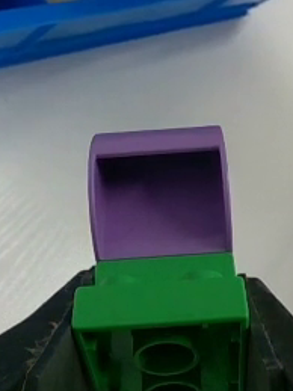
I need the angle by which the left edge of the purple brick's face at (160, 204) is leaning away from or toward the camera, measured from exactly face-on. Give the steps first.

Normal (right, down, forward): (-0.06, -0.42, -0.90)
Result: away by 2 deg

